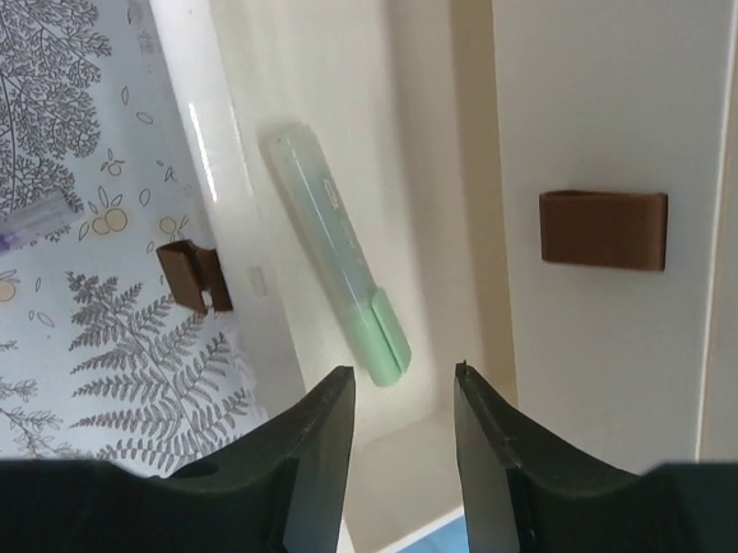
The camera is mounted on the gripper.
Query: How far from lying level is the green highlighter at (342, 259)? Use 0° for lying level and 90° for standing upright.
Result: 7 degrees.
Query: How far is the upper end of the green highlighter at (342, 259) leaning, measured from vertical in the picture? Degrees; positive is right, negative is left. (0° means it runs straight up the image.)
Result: -24
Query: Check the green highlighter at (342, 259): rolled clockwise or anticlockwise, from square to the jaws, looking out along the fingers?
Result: Anticlockwise.
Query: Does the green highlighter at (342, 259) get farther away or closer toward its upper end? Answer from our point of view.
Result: Closer.
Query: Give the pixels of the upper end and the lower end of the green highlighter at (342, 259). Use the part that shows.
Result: (282, 127) and (398, 382)
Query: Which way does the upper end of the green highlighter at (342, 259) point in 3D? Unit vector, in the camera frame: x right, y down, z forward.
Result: [-0.39, -0.89, -0.24]
